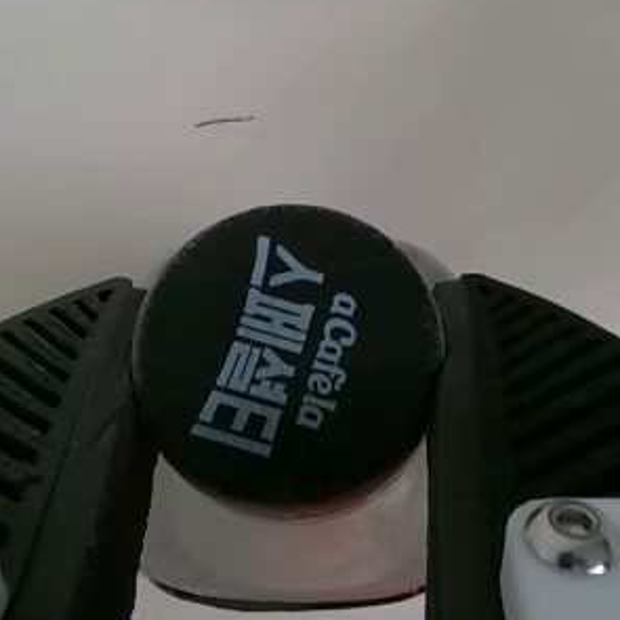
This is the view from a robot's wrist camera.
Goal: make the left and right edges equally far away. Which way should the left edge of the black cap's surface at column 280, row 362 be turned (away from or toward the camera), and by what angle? turn it toward the camera by 3°
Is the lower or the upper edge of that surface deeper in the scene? upper
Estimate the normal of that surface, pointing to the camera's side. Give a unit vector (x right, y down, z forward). (-0.01, -0.36, -0.93)
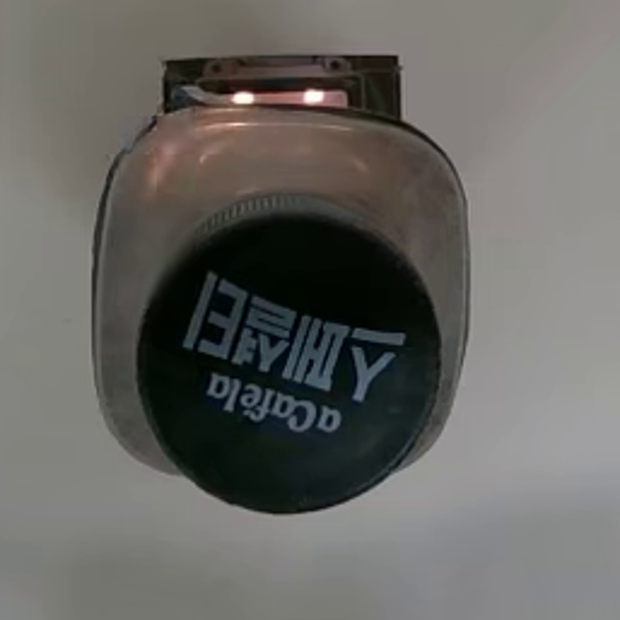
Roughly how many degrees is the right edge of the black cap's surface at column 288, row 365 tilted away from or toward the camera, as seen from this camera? away by 1°
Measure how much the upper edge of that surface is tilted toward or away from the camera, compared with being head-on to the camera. toward by 19°
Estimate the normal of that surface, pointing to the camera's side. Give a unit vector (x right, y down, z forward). (0.04, 0.27, -0.96)
